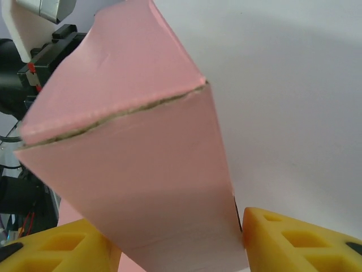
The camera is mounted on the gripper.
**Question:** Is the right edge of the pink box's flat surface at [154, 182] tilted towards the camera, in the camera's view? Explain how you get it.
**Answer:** Normal (right, down, forward): [0.20, 0.58, -0.79]
Result: no

